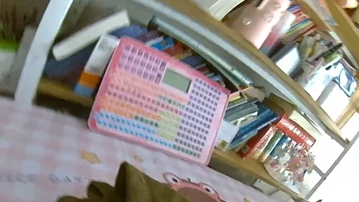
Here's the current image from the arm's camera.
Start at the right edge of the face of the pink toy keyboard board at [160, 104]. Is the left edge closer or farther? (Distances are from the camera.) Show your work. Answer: Normal (right, down, forward): x=0.53, y=-0.06, z=-0.85
Result: Closer
